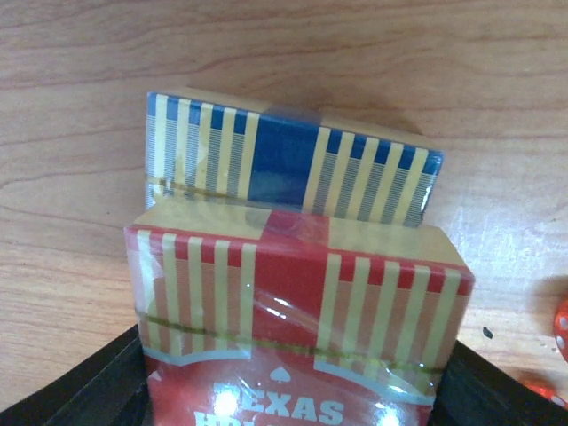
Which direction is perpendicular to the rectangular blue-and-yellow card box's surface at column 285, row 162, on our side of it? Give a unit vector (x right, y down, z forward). x=-0.13, y=0.35, z=-0.93
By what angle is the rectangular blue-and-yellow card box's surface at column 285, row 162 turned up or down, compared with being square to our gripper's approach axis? 4 degrees up
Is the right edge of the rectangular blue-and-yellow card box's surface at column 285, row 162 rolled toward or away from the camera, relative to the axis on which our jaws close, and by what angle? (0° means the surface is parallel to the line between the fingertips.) 8 degrees toward the camera
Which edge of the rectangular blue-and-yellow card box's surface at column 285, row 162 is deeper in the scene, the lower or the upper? The lower edge
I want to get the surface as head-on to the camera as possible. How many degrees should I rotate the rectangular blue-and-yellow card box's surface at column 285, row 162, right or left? Turn it 7 degrees right
